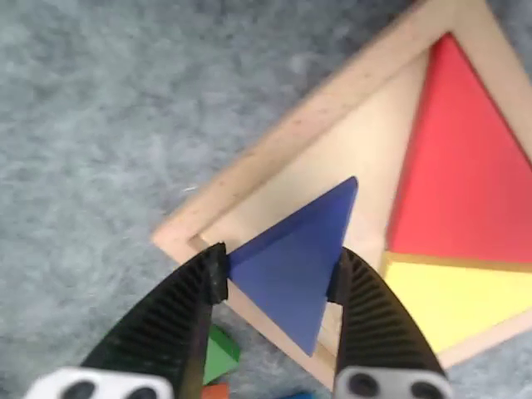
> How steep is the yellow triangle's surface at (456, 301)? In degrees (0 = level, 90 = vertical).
2°
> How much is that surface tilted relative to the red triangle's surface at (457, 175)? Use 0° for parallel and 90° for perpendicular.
2°
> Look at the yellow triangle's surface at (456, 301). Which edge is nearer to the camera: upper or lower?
The upper edge
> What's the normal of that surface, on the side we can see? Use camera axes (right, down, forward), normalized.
[-0.03, 0.50, -0.87]
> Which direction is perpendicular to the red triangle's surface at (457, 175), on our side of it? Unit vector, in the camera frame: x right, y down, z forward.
[-0.01, 0.47, -0.88]
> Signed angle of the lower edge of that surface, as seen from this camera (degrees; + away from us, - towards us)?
28
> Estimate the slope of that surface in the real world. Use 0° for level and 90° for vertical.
0°
